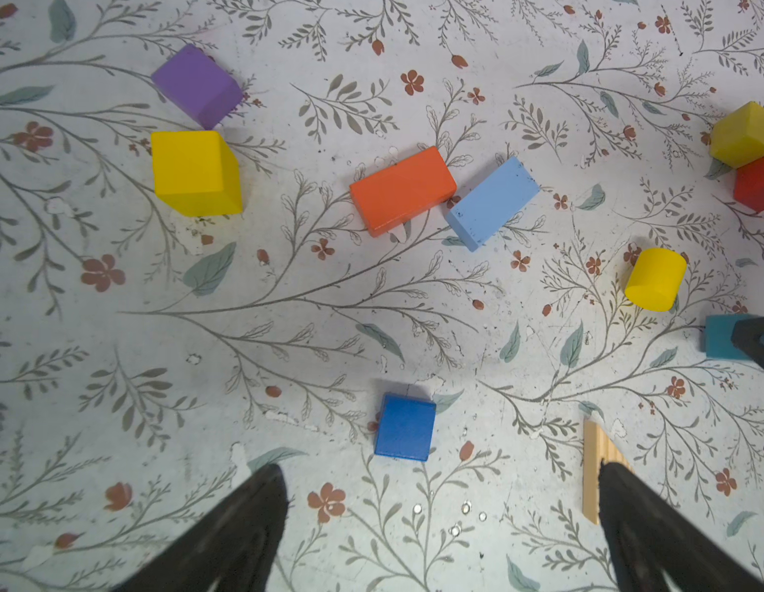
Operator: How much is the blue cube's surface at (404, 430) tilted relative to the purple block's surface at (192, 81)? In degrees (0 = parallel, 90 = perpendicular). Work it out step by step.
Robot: Normal (right, down, forward): (0.03, -0.12, -0.99)
Other normal: (0.03, -0.11, -0.99)
Result: 1 degree
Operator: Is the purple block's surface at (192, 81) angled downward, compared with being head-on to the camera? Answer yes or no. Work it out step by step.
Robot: Normal (right, down, forward): (0.03, -0.11, -0.99)
Result: No
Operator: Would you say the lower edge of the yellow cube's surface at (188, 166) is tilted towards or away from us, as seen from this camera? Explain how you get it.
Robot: Normal (right, down, forward): (0.02, -0.10, -0.99)
Result: Towards
